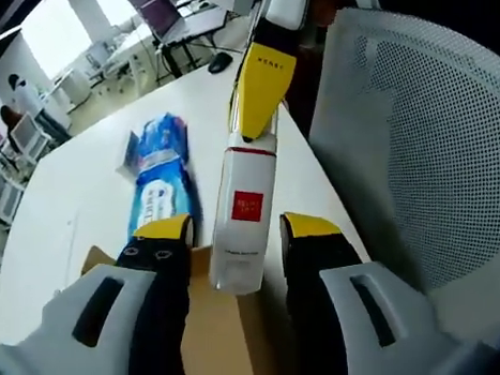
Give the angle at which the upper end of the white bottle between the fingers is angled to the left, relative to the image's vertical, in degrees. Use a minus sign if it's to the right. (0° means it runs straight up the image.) -8
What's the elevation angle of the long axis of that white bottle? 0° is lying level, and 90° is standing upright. 27 degrees.
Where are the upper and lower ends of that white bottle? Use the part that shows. (x=256, y=115) and (x=231, y=293)
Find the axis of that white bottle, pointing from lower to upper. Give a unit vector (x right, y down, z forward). x=0.13, y=-0.99, z=0.01
